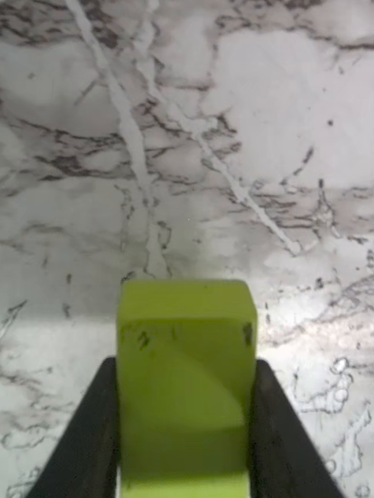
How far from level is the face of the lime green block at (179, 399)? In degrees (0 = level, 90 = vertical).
5 deg.
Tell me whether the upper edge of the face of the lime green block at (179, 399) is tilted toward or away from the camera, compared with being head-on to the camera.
Toward.
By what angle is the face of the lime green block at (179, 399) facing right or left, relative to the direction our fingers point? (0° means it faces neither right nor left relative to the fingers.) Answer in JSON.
{"direction": "none", "degrees": 0}
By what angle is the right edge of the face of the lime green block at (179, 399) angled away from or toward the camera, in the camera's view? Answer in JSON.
{"direction": "away", "degrees": 1}
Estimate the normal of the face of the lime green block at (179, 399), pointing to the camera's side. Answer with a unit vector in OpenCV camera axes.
[0.03, 0.31, -0.95]
